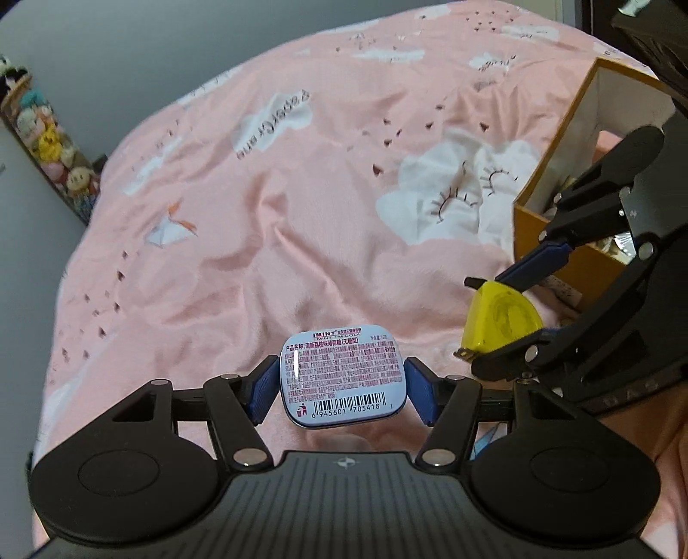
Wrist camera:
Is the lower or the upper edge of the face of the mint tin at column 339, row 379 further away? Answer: the upper edge
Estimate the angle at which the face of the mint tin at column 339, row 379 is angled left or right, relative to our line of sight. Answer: 0 deg
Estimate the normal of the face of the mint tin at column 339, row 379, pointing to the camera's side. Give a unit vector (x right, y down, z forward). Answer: [0.02, -0.51, -0.86]
